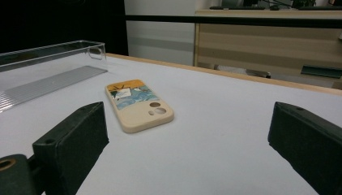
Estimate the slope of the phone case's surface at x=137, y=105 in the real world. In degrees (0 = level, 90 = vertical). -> 1 degree
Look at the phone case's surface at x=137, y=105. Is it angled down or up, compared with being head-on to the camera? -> up
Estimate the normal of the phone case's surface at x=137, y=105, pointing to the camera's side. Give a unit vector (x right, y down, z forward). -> (0.00, -0.88, -0.48)
